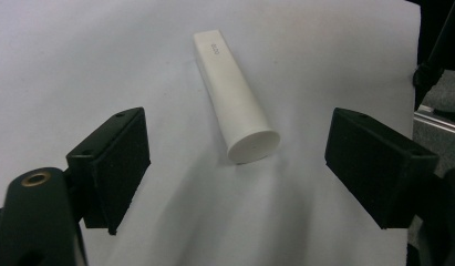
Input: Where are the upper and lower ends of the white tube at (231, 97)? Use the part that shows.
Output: (203, 30) and (257, 160)
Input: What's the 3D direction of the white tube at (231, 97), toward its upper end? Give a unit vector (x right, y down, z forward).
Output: [-0.29, -0.80, 0.53]
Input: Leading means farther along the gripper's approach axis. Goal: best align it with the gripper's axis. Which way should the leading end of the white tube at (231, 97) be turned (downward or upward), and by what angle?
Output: turn it down by 39 degrees
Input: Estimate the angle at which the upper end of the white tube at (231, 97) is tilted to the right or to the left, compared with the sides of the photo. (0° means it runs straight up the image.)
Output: left by 22 degrees
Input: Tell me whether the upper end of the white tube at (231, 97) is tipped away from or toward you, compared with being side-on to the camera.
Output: away
